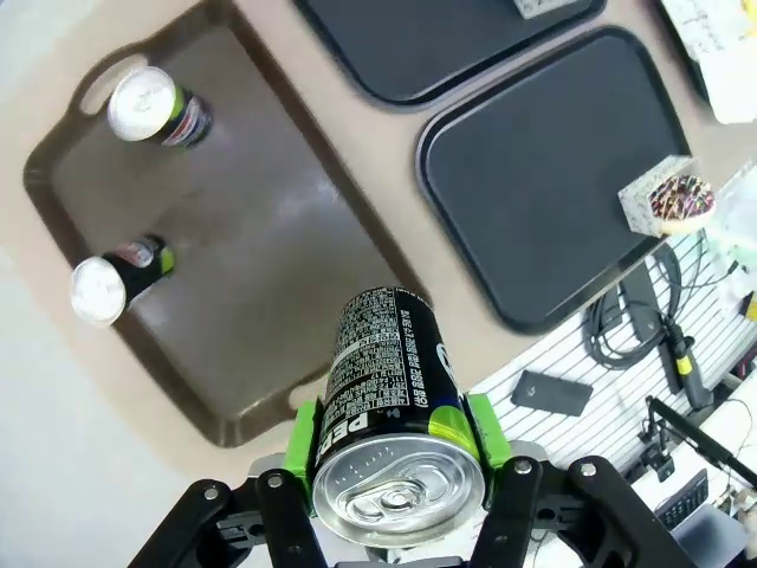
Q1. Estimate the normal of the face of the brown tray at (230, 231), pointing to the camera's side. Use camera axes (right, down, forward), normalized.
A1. x=0.13, y=0.26, z=-0.96

